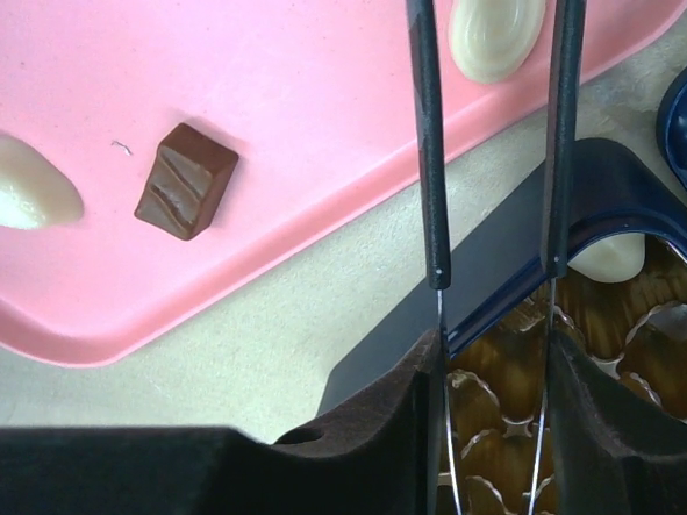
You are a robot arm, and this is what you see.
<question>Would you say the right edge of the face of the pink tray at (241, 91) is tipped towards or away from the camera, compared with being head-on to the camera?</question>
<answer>towards the camera</answer>
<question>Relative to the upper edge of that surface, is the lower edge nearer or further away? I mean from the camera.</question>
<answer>further away</answer>
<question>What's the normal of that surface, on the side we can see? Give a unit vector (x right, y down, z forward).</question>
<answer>(-0.22, 0.55, -0.80)</answer>
